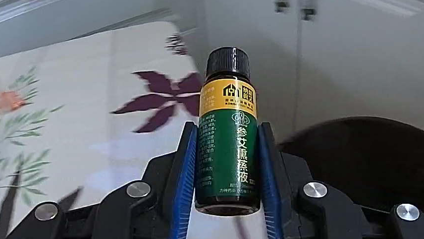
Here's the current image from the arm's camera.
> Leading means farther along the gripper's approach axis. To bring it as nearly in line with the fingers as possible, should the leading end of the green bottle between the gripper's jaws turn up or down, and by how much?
turn it 30 degrees down
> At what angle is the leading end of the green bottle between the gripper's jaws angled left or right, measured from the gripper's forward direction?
0 degrees
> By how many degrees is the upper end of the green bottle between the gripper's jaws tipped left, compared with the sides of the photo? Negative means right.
0
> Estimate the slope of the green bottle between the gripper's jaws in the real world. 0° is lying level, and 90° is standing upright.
15 degrees
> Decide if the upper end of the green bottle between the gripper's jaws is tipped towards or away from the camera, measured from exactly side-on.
away
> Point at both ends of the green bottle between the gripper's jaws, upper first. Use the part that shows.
(226, 47) and (225, 215)
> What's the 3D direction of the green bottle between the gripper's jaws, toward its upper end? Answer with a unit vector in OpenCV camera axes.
(0.04, -0.84, 0.55)
